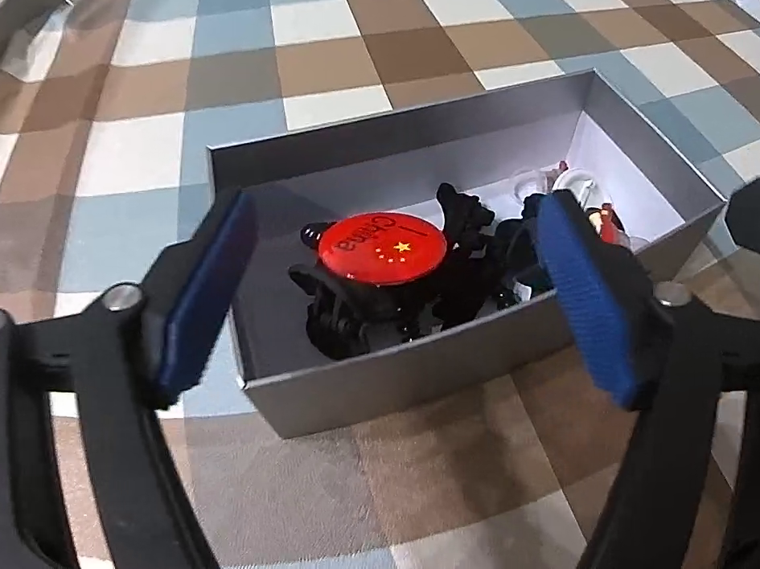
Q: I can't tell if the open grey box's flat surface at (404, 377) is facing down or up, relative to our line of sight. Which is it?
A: down
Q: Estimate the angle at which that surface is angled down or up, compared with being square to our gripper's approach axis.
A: 20° down
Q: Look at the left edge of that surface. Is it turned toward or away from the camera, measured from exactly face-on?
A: toward
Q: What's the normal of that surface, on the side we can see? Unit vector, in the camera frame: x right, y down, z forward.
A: [0.31, 0.81, -0.49]
